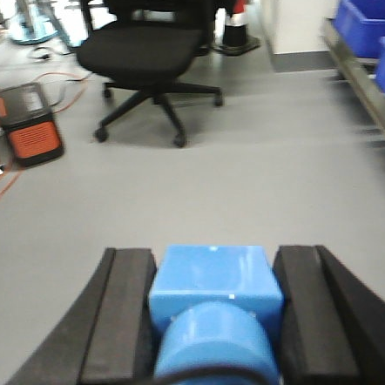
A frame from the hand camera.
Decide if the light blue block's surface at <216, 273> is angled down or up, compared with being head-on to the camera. Up.
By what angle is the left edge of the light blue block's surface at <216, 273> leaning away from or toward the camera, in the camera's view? Toward by 4°.
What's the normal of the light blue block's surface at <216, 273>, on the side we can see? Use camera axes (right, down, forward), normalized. (0.02, -0.90, -0.43)
